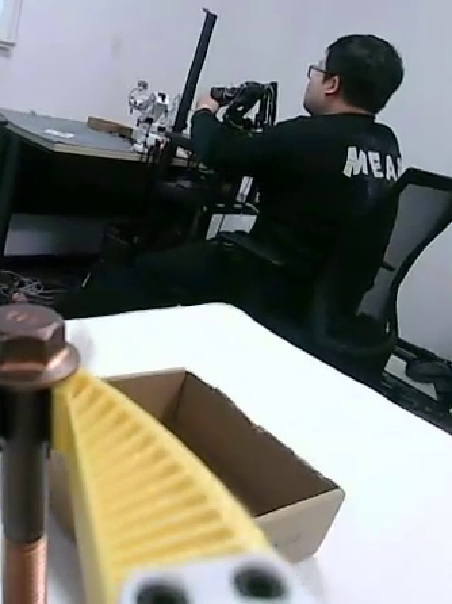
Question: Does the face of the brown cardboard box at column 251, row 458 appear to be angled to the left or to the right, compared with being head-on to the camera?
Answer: Left

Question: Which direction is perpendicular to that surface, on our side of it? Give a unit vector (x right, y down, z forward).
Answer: x=-0.61, y=-0.05, z=-0.79

